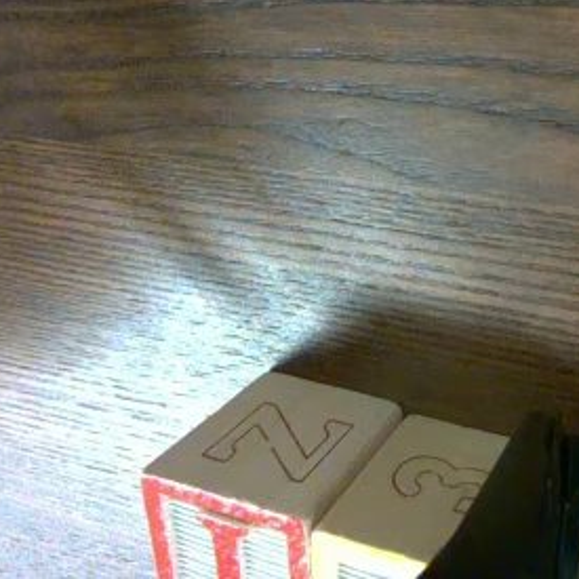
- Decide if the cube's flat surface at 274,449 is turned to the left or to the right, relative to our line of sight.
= To the left.
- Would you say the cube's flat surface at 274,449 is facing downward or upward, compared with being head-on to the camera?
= Upward.
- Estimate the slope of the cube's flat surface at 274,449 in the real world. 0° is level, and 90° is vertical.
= 86 degrees.
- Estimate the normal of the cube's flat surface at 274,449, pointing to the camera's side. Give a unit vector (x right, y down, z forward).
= [-0.11, -0.87, -0.48]
